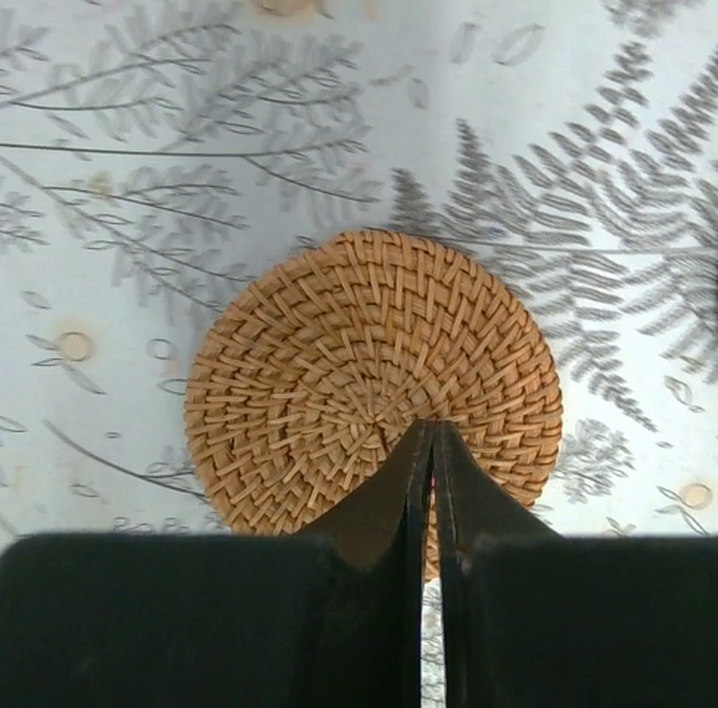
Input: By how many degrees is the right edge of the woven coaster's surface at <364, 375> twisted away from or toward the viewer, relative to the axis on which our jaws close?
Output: 7° away from the viewer
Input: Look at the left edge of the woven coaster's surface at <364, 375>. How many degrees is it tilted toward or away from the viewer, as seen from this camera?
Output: 0°
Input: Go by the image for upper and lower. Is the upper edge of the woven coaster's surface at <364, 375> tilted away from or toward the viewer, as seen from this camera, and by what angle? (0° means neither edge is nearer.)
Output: 16° toward the viewer
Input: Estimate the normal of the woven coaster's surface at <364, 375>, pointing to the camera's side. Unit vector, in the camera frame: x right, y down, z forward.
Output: [-0.01, 0.24, -0.97]
